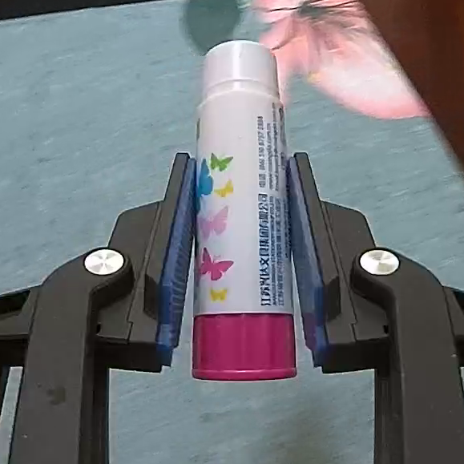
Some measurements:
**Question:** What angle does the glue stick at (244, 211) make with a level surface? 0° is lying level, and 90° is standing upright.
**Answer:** 13°

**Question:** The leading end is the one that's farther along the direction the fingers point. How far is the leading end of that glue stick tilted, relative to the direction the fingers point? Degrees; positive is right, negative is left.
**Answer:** 0

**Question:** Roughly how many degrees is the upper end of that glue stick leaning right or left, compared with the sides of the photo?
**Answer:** 0°

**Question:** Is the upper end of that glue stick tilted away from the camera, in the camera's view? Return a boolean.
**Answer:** true

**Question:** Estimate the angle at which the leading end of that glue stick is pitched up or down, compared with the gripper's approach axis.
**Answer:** 37° up

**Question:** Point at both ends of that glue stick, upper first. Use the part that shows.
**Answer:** (243, 40) and (244, 381)

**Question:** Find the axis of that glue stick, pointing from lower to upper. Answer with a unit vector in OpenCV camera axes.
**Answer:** (0.01, -0.96, 0.27)

